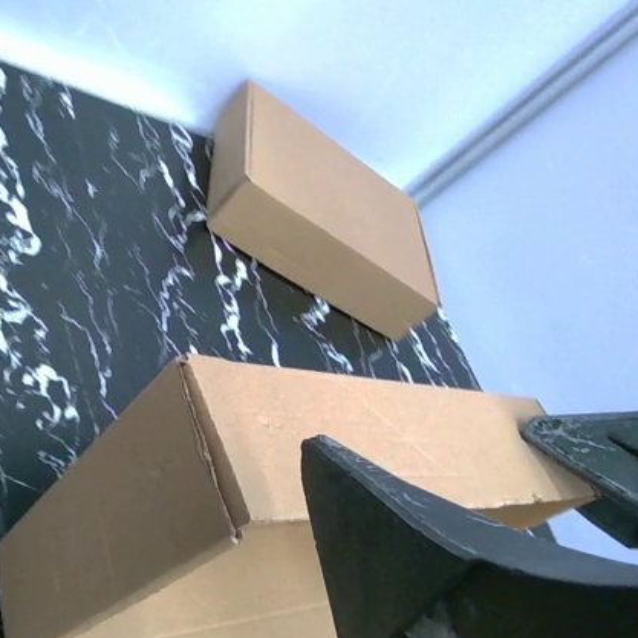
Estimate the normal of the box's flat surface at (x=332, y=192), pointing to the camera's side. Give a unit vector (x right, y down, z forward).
x=0.69, y=-0.52, z=-0.51
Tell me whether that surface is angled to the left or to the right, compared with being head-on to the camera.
To the right.
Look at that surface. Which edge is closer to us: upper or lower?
The lower edge.
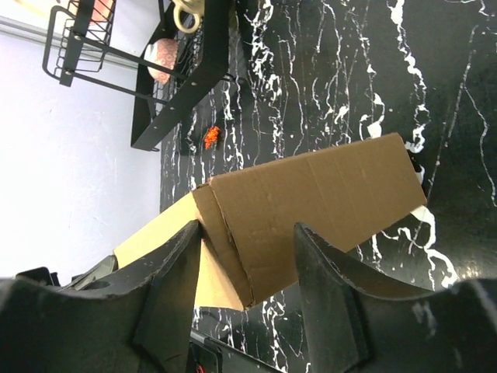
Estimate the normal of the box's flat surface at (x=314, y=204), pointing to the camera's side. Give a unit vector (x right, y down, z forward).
x=0.52, y=-0.25, z=-0.82
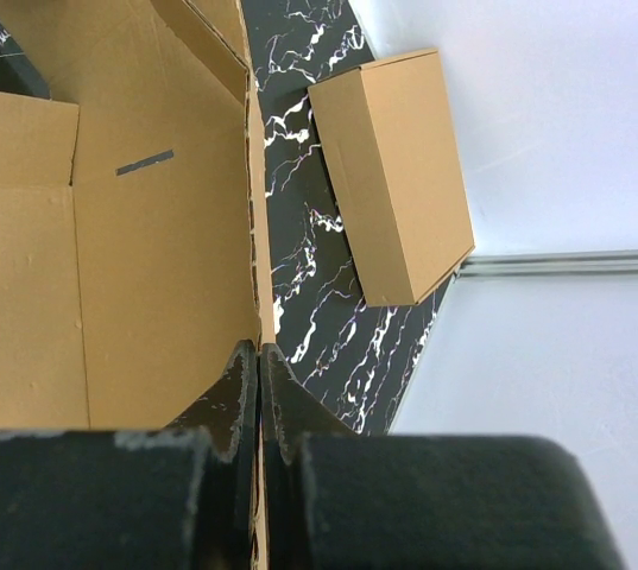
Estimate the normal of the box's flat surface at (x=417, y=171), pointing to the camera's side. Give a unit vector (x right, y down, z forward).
x=0.76, y=0.00, z=-0.64
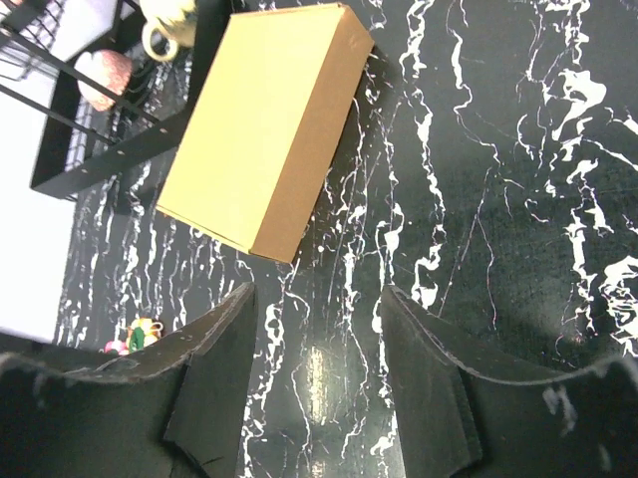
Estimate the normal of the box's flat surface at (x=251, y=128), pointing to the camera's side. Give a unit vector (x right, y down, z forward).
x=-0.57, y=-0.21, z=-0.80
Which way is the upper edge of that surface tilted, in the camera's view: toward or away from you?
Away from me.
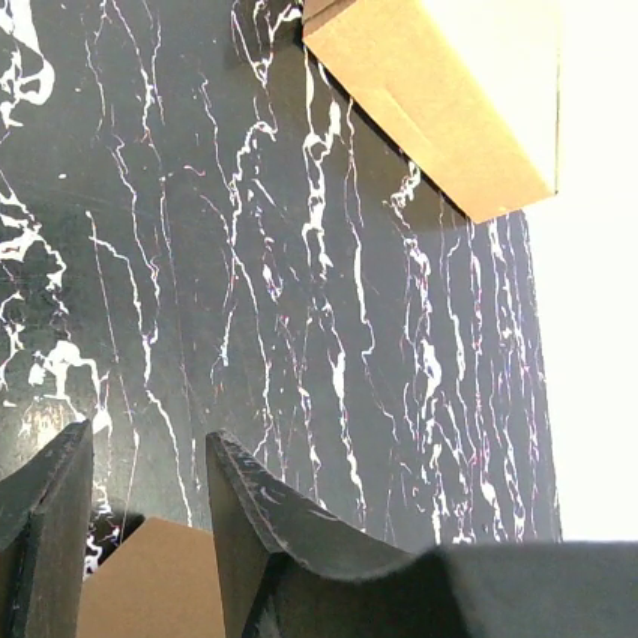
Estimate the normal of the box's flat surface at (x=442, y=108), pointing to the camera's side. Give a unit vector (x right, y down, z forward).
x=0.03, y=0.91, z=-0.42
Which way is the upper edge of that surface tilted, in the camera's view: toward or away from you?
Toward me.
